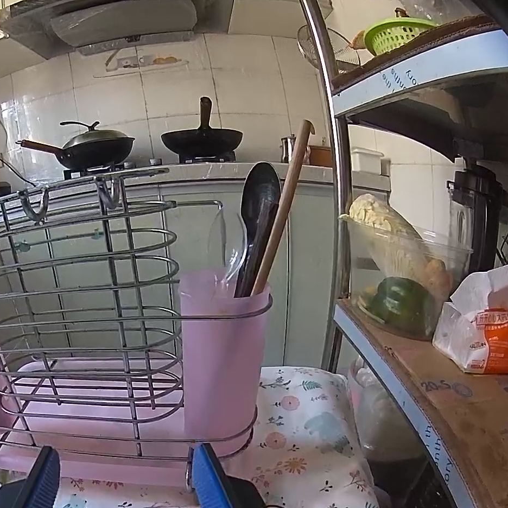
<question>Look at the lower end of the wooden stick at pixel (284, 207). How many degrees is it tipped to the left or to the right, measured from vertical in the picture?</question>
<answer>16° left</answer>
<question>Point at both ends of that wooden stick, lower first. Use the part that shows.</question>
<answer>(256, 294) and (306, 120)</answer>
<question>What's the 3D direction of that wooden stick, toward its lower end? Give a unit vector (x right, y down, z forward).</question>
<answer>(-0.33, 0.94, 0.04)</answer>
